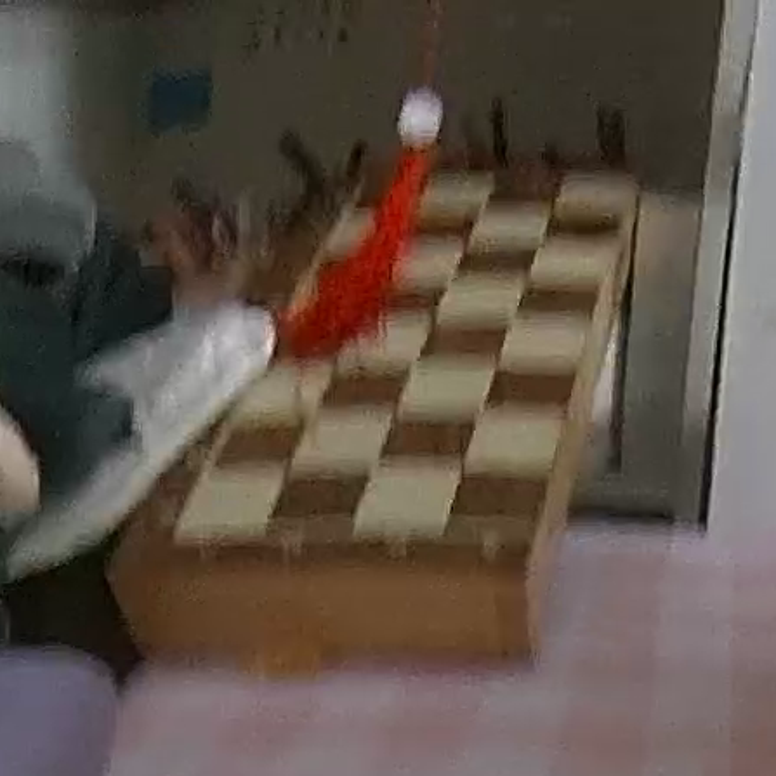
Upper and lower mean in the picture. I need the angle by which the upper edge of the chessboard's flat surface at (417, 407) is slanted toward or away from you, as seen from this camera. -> away by 53 degrees
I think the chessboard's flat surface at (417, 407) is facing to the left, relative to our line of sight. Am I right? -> yes
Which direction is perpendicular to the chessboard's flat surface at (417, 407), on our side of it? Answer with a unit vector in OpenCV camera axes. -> (-0.14, -0.80, -0.59)
